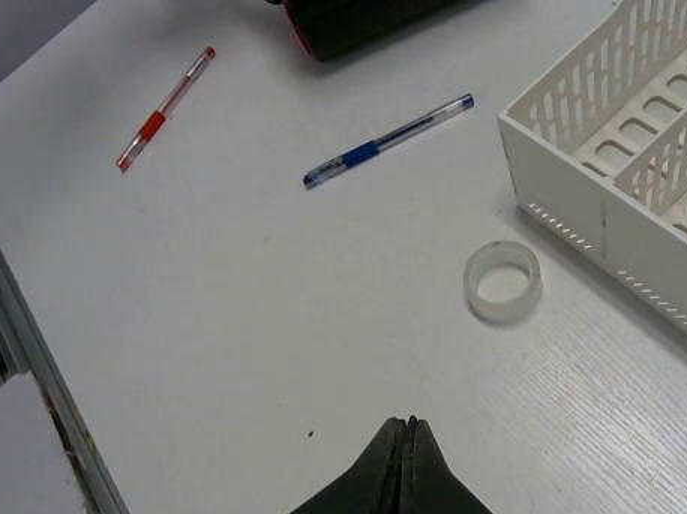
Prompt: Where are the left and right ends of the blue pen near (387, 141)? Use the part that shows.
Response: (304, 183) and (473, 99)

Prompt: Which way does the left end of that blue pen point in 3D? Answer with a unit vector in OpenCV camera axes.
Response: (-0.89, 0.43, 0.16)

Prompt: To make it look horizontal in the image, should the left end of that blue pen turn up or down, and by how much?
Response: turn it up by 26°

